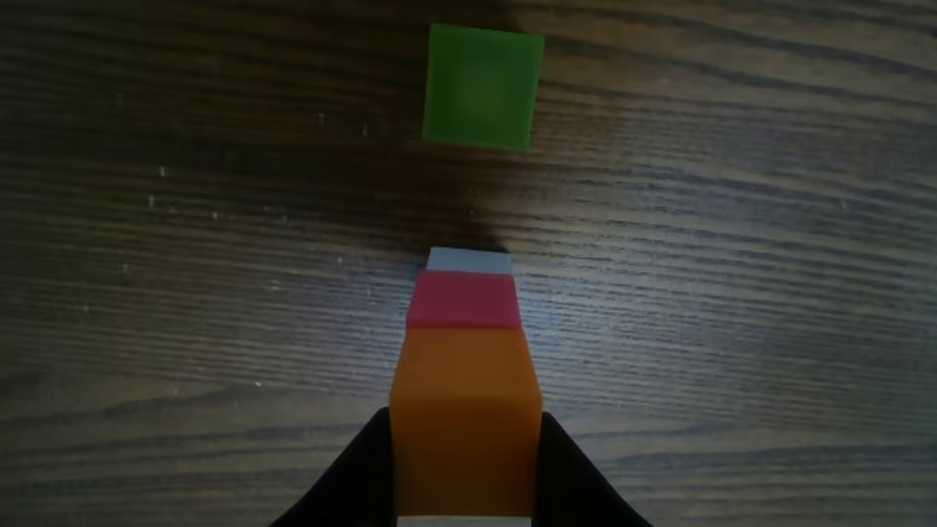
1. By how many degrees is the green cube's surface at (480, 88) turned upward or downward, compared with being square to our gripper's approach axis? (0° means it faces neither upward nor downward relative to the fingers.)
Upward by 5°.
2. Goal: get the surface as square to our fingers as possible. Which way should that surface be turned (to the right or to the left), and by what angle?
Turn it to the left by 2°.
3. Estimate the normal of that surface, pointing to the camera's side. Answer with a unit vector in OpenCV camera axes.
x=-0.01, y=0.37, z=-0.93
